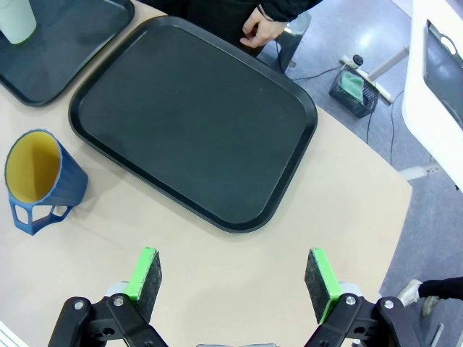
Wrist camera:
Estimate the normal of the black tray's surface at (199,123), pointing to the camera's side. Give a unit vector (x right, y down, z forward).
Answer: x=0.21, y=-0.20, z=-0.96
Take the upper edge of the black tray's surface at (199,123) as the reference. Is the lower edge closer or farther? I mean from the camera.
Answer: Closer
